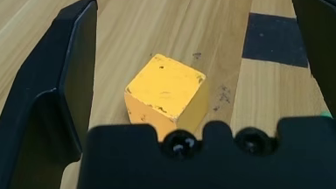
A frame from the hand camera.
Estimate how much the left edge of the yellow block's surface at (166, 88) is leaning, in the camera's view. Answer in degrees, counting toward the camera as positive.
-5
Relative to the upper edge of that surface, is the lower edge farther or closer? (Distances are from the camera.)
Closer.
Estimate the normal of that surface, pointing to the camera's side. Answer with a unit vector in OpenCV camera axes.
x=-0.06, y=-0.58, z=-0.81
